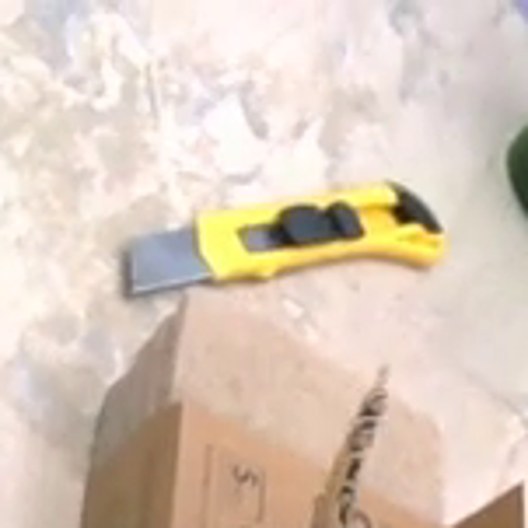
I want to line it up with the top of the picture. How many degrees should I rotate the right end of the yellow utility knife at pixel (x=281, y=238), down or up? Turn it down by 10°.
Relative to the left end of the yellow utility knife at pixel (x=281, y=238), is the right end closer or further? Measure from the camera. Further.
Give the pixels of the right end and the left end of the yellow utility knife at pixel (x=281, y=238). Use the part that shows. (x=440, y=210) and (x=122, y=267)
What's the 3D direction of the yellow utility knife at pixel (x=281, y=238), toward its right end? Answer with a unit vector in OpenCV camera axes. (0.69, -0.13, 0.71)
